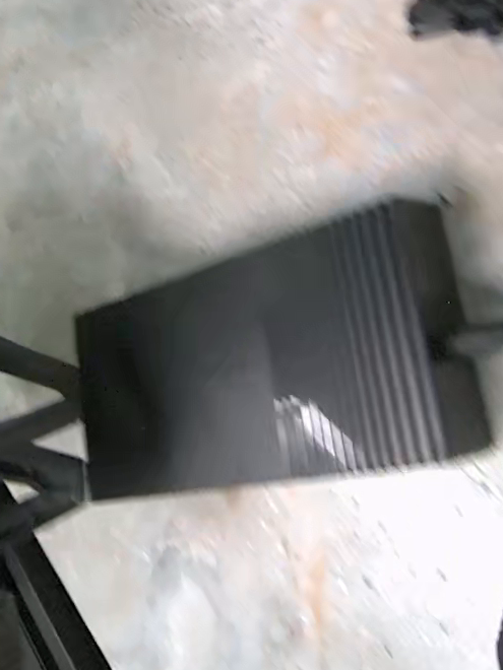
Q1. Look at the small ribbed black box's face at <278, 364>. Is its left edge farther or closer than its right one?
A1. farther

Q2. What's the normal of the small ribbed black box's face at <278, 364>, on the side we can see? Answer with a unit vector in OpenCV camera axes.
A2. [-0.63, 0.02, -0.78]

